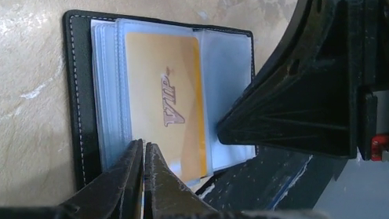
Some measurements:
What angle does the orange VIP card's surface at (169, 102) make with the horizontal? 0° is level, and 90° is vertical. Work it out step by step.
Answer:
Normal (right, down, forward): x=0.73, y=-0.01, z=-0.68
Up: x=0.73, y=0.00, z=-0.68
Result: 0 degrees
